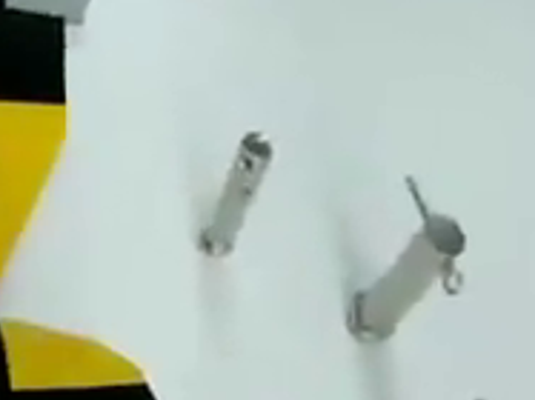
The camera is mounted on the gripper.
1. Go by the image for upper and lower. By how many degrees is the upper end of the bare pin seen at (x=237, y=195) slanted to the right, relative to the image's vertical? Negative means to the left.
24
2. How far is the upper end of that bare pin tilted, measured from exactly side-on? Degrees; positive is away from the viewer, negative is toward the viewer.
-48
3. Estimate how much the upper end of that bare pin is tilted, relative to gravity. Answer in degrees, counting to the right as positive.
0
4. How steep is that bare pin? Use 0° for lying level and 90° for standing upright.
90 degrees
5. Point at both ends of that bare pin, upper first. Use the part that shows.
(x=262, y=134) and (x=209, y=255)
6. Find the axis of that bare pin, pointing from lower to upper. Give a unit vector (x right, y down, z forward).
x=0.30, y=-0.61, z=-0.73
